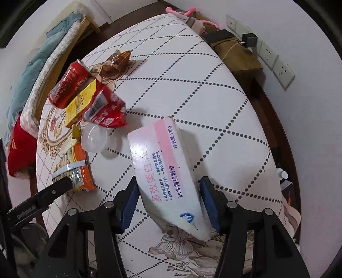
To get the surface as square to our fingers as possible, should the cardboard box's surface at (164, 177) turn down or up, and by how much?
turn it down by 27 deg

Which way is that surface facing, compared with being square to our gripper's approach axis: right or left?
left

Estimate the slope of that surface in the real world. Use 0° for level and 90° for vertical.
1 deg

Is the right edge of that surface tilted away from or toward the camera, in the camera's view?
toward

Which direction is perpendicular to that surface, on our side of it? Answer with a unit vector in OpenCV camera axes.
x=-0.26, y=-0.25, z=-0.93

